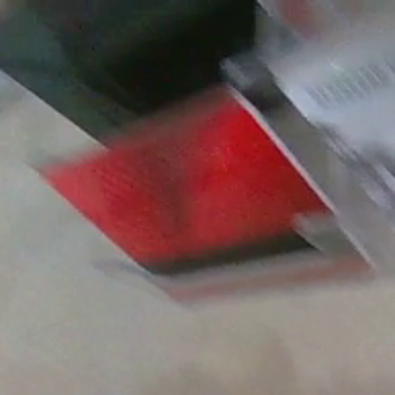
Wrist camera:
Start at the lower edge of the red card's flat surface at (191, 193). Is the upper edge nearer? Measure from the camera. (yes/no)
yes
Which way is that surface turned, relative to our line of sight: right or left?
left
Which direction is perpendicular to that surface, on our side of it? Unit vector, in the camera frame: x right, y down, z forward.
[-0.46, 0.72, -0.52]
